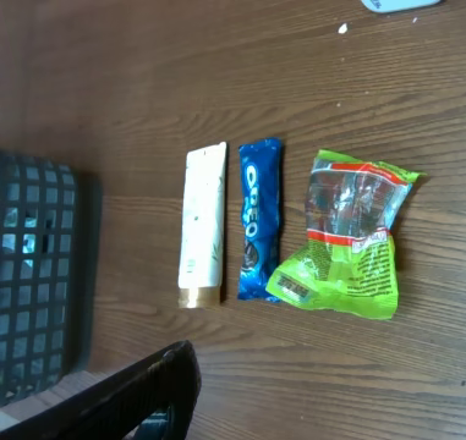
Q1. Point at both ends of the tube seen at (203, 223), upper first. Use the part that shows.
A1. (206, 140) and (199, 307)

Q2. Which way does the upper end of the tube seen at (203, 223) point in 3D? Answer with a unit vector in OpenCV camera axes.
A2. x=0.02, y=-0.96, z=0.28

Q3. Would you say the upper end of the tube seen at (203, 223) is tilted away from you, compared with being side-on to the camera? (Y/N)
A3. Y

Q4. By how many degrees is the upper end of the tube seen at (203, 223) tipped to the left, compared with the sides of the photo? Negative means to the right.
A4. -2

